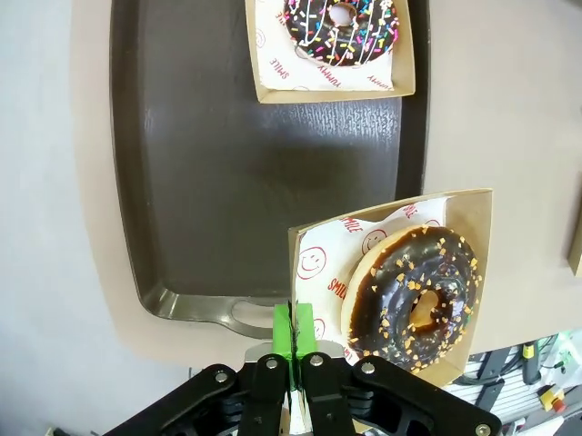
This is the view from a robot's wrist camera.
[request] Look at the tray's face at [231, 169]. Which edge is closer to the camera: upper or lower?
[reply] upper
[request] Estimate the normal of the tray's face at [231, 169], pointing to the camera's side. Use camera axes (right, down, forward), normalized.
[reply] (0.01, 0.34, -0.94)
